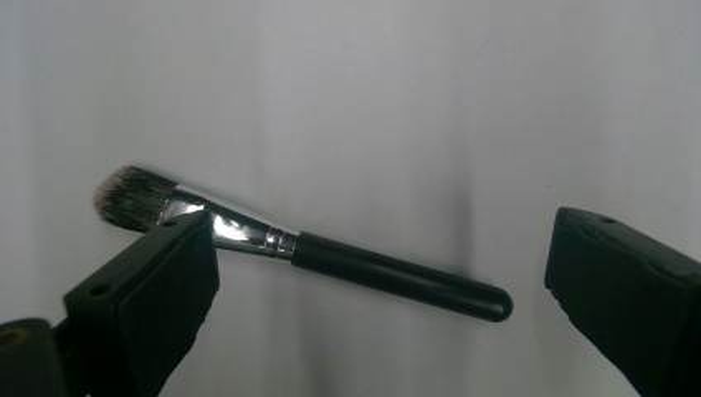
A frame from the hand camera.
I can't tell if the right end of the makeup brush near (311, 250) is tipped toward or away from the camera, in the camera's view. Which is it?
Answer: Toward the camera
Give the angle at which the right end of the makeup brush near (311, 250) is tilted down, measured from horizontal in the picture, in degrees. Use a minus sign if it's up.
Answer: 17
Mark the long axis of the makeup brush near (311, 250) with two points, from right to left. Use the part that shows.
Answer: (511, 312) and (99, 183)
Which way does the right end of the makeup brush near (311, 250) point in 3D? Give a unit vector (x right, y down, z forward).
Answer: (0.96, 0.29, -0.08)
